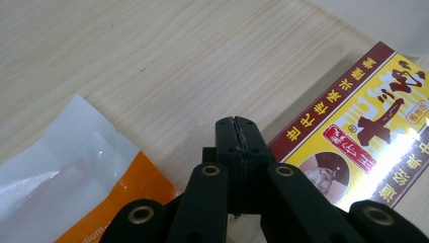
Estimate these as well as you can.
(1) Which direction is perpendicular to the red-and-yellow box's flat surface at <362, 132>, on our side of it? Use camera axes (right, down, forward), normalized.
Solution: (-0.04, -0.34, -0.94)
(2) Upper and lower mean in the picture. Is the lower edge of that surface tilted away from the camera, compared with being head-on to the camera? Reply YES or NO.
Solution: NO
